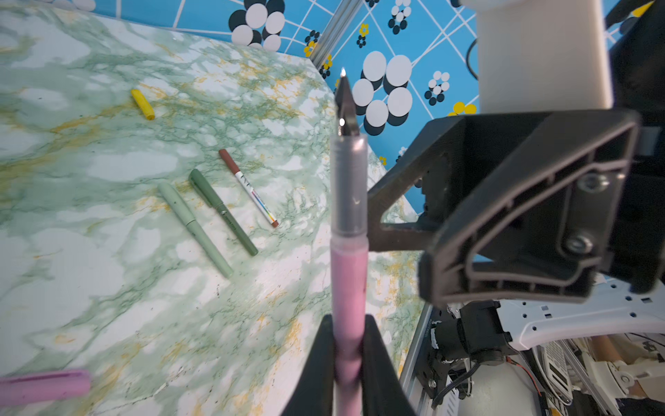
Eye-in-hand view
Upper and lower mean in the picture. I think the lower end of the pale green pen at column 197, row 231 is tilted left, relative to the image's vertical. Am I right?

No

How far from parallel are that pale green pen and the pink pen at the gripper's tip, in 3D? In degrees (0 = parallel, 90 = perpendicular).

38 degrees

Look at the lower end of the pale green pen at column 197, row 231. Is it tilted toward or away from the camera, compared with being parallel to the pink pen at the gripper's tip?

Toward the camera

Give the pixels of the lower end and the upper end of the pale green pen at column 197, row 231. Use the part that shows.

column 230, row 276 and column 161, row 182

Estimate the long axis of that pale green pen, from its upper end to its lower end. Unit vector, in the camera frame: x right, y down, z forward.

(0.61, 0.79, 0.04)

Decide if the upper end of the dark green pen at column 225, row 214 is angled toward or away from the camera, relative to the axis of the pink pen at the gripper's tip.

Away from the camera

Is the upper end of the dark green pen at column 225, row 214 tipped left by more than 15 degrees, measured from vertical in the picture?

Yes

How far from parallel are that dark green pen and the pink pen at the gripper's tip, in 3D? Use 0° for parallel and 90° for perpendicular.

41 degrees

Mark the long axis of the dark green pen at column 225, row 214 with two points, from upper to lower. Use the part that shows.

column 190, row 171 and column 256, row 253

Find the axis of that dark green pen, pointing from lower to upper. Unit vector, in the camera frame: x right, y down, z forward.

(-0.64, -0.76, -0.05)

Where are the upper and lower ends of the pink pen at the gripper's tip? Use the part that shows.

column 346, row 68 and column 351, row 415

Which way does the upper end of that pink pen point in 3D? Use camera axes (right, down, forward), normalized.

(-0.03, -0.94, -0.33)

